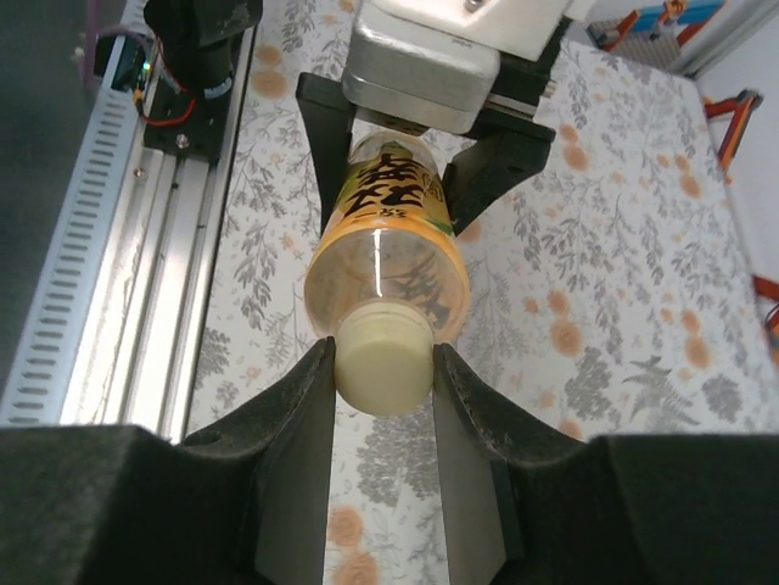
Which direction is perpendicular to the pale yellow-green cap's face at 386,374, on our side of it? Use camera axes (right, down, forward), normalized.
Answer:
x=0.03, y=0.38, z=-0.92
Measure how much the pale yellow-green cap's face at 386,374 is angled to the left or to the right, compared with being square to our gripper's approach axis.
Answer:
2 degrees right.
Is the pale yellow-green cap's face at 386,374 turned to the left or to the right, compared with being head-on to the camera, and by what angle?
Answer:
2 degrees right.
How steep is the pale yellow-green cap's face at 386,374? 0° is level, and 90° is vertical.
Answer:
46 degrees.
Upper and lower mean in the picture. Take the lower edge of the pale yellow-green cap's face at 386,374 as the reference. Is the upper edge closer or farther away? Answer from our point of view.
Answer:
Closer.
